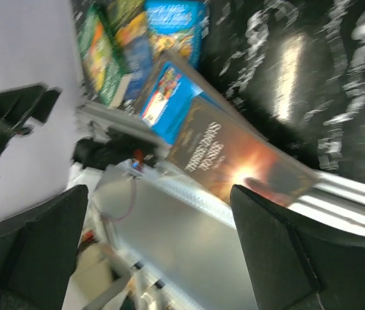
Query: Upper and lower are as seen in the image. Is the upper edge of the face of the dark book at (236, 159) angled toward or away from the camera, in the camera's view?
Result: toward
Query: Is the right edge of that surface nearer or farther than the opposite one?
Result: nearer
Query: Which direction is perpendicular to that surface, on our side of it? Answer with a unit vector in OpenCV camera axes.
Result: (-0.54, 0.46, -0.71)
